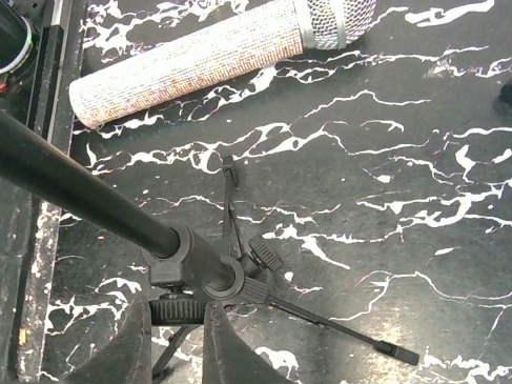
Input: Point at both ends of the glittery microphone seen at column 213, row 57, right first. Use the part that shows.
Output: column 375, row 4 and column 71, row 106
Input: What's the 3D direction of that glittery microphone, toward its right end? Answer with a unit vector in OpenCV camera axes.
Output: (0.97, -0.20, -0.14)
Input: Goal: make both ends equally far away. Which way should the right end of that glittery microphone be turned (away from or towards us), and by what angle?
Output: Turn it 11 degrees away from us
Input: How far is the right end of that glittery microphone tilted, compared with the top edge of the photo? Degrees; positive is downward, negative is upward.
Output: -19
